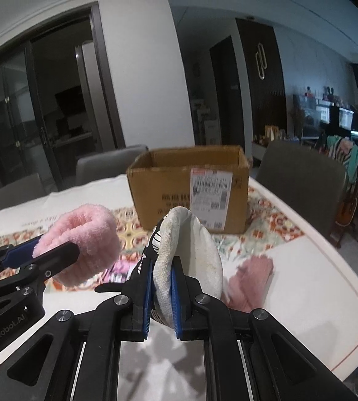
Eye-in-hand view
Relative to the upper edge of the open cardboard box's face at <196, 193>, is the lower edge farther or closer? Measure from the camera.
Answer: farther
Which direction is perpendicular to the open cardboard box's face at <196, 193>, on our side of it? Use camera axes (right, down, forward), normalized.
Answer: x=-0.19, y=0.52, z=-0.83
